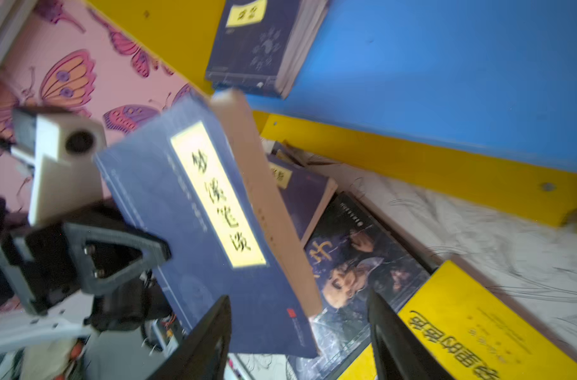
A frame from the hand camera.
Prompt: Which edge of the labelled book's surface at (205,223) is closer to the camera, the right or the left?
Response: Right.

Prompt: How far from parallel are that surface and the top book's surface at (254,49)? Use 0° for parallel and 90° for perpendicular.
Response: 31°.

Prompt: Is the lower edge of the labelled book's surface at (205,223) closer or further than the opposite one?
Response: Further.

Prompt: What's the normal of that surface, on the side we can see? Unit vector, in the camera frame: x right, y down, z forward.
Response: [-0.34, 0.37, -0.86]

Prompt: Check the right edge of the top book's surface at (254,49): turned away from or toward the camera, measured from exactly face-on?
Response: Toward.

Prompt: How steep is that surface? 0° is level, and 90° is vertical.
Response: 13°.

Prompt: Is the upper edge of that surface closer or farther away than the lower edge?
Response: Farther away.

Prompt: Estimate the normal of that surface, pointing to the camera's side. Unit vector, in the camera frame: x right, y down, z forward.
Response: [-0.63, -0.07, -0.78]

